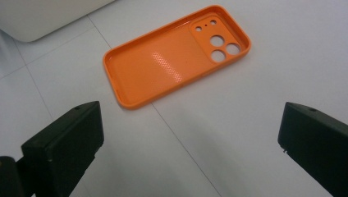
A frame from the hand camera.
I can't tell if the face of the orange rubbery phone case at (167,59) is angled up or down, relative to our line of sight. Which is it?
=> up
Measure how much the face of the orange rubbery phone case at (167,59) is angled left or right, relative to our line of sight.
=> left by 5 degrees
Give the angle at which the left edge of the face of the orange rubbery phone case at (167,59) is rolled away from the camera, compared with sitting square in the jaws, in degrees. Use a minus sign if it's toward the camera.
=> 2
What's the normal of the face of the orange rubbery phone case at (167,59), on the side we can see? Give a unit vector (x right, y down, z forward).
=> (-0.03, -0.34, -0.94)
